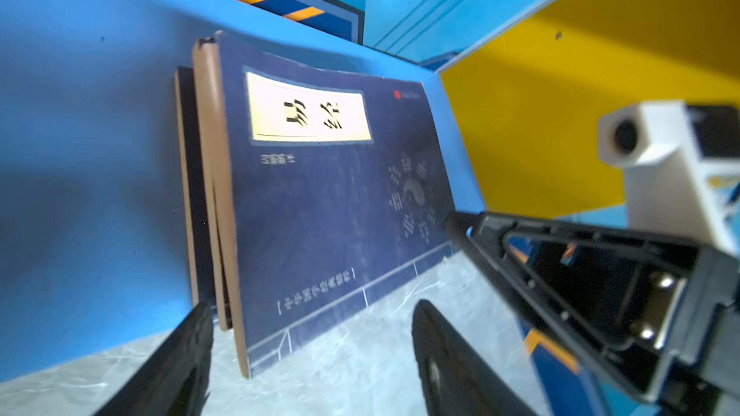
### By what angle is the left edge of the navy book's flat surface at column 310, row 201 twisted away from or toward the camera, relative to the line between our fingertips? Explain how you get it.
Normal (right, down, forward): (0.76, -0.14, -0.64)
Line between the fingertips: (0.98, -0.02, 0.20)
Result: 38° toward

